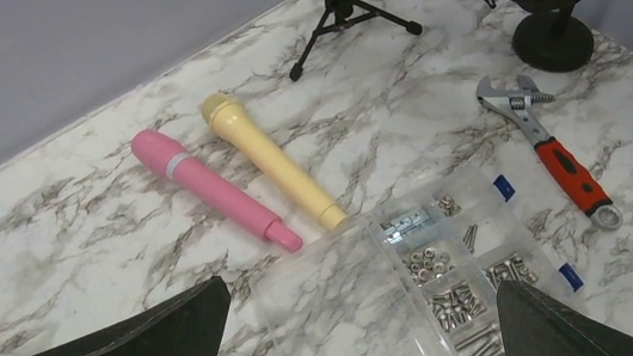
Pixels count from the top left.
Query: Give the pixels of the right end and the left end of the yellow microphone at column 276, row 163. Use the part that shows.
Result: column 339, row 224 and column 207, row 98
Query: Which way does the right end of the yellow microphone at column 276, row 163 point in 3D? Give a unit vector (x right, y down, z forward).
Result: [0.66, 0.62, -0.43]
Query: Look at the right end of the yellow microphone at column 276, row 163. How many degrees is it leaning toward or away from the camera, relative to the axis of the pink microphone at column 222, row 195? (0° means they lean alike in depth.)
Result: 3° toward the camera
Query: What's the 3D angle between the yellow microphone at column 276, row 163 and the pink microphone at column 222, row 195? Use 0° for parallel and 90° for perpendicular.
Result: 11°
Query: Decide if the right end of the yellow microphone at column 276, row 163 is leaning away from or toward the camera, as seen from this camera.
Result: toward the camera
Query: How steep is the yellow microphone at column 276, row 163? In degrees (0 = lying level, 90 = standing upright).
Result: 5°
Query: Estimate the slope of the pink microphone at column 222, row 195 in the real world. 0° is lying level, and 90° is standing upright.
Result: 4°
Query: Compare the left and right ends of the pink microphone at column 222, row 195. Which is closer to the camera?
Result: the right end
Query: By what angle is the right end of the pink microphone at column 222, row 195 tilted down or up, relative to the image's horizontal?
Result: 34° down
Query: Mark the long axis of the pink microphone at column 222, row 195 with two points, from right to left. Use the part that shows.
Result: column 300, row 248 and column 135, row 136
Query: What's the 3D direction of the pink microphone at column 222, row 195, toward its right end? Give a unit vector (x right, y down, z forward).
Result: [0.79, 0.49, -0.37]
